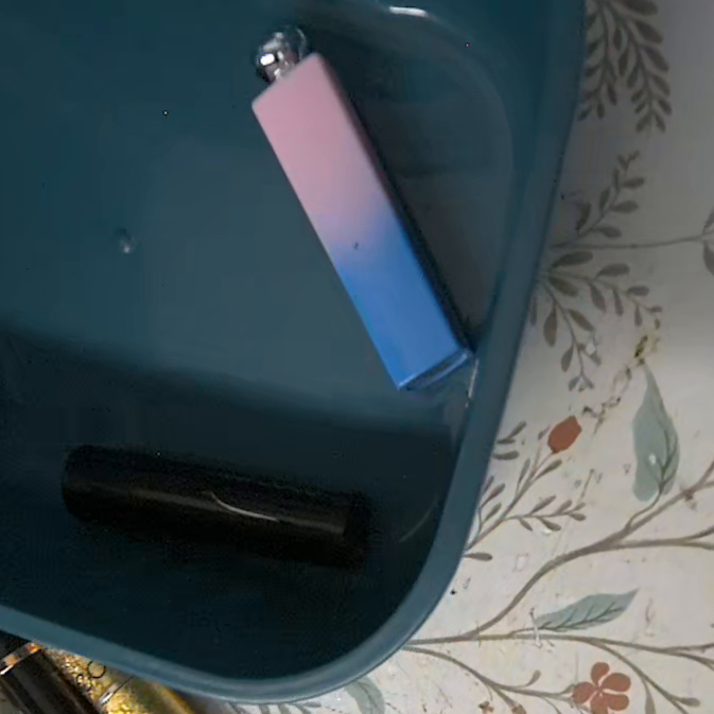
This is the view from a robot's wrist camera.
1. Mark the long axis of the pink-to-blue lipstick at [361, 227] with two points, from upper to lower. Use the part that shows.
[269, 38] and [435, 382]
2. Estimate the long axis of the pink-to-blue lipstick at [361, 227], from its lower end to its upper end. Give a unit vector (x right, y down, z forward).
(-0.46, -0.87, 0.18)
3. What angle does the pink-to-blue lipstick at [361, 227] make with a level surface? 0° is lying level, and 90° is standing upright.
4°
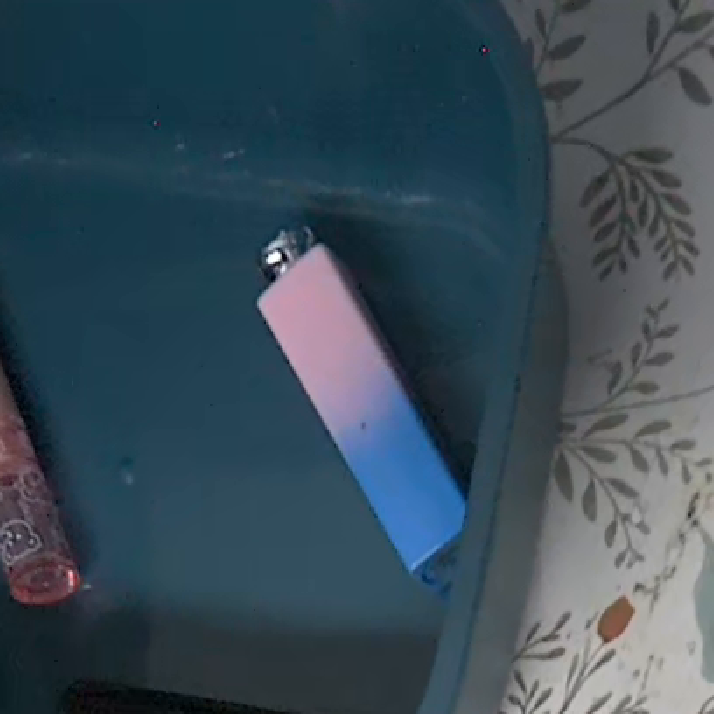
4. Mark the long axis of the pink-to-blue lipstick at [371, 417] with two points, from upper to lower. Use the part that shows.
[274, 239] and [458, 575]
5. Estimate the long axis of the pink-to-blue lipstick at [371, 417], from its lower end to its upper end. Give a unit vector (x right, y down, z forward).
(-0.48, -0.77, 0.42)
